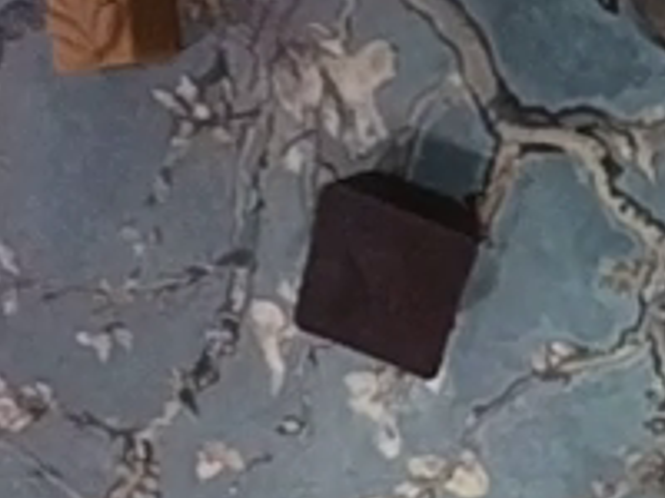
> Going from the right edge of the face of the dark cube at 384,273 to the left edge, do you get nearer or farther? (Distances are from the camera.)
Farther
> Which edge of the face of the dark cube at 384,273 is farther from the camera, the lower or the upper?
Lower
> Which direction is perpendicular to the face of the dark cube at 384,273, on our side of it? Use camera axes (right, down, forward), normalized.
x=-0.40, y=0.34, z=-0.85
